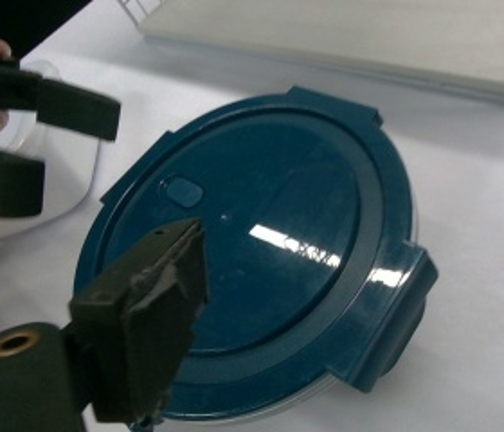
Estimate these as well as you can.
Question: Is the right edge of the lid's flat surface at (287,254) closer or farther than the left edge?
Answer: Closer.

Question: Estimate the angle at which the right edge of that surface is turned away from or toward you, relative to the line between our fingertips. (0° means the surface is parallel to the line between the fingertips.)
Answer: 17° toward.

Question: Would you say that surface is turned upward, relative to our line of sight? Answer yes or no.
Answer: Yes.

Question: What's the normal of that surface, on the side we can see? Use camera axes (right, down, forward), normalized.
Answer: x=-0.44, y=-0.49, z=-0.75

